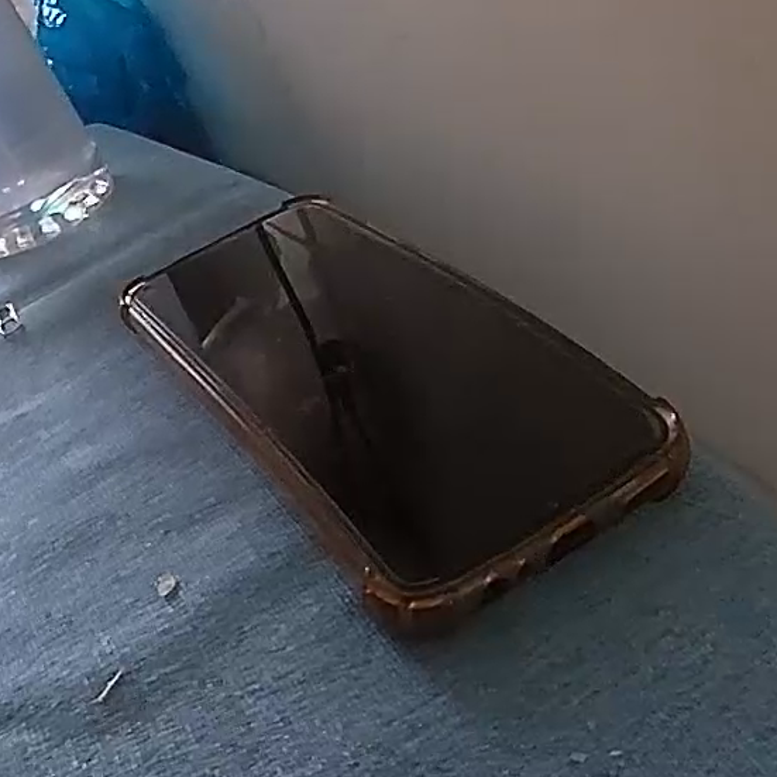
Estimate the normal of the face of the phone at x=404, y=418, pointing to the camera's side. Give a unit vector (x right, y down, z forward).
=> x=-0.20, y=-0.77, z=-0.60
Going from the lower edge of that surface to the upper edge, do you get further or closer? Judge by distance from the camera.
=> further
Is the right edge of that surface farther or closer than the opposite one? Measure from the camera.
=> closer
